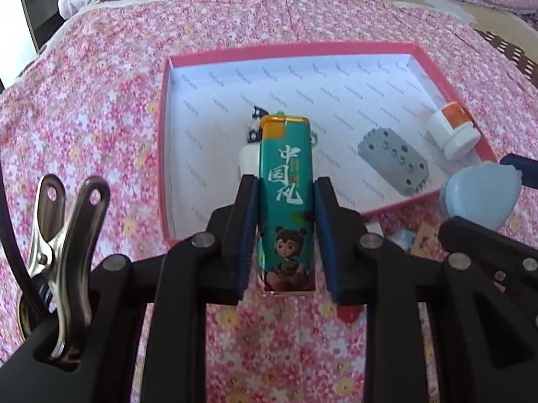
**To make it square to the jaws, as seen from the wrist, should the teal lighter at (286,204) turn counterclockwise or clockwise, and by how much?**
Turn it clockwise by 1 deg

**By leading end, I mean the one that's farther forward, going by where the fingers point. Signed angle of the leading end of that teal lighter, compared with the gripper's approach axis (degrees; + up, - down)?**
46

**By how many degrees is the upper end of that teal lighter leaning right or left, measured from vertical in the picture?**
Left by 1 deg

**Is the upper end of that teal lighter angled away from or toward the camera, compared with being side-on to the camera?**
Away

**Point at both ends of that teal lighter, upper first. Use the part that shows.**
(285,115) and (287,292)

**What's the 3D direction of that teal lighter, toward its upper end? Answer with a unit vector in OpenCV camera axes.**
[0.01, -0.98, 0.18]

